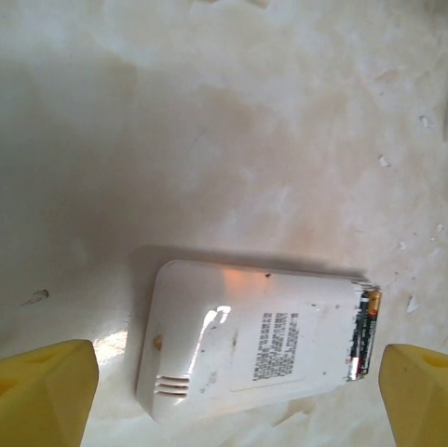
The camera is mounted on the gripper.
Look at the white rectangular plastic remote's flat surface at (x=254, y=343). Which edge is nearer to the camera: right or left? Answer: left
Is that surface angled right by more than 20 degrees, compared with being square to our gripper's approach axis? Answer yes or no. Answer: yes
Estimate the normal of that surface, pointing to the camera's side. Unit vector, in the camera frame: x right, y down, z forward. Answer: (0.57, 0.06, -0.82)
